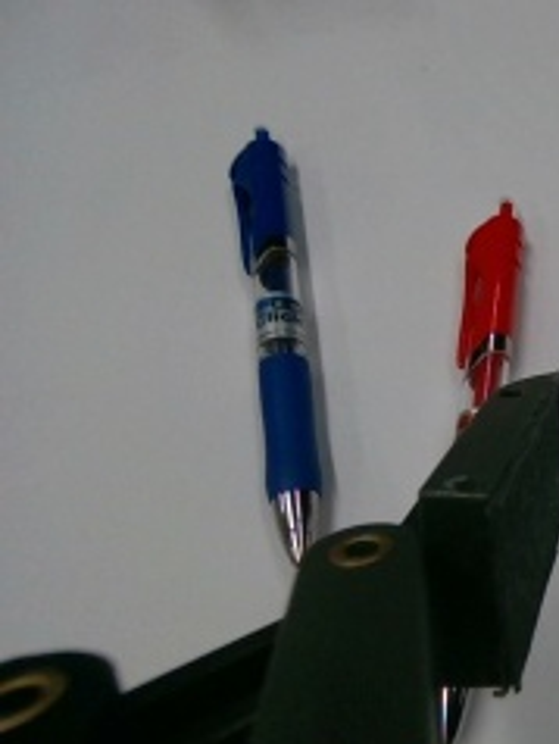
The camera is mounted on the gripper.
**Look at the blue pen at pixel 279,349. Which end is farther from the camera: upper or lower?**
the upper end

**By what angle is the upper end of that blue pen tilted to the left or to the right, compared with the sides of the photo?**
7° to the left

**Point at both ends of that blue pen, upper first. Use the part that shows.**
253,128 and 306,559

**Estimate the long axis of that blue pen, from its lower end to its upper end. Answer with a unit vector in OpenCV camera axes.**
(-0.09, -0.80, 0.59)

